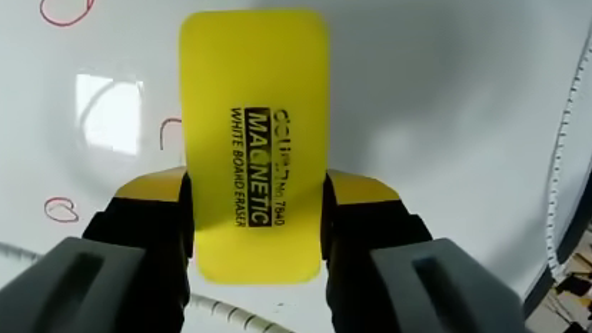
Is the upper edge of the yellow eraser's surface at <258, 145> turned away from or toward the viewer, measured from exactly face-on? toward
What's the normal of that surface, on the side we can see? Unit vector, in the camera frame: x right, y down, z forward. x=0.12, y=0.37, z=-0.92
